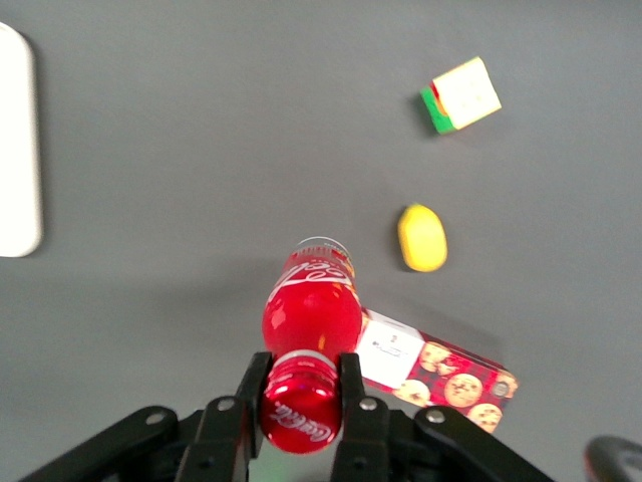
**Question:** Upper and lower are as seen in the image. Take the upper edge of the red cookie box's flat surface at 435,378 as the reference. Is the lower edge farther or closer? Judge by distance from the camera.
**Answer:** farther

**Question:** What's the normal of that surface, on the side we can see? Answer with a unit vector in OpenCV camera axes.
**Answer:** (0.04, 0.16, -0.99)

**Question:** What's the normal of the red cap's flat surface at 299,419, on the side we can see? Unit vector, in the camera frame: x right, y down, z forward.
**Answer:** (0.12, 0.15, -0.98)

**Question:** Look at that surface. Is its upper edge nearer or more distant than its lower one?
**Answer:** nearer

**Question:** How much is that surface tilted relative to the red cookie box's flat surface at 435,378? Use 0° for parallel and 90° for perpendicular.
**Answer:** 5°

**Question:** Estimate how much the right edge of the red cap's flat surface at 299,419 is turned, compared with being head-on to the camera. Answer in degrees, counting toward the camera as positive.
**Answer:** -5

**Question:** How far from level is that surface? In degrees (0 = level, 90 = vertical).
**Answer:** 4°

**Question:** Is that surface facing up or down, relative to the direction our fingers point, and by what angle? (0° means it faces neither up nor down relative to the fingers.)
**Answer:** down by 2°

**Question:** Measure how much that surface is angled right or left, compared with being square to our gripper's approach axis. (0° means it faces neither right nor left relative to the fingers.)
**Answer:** right by 8°

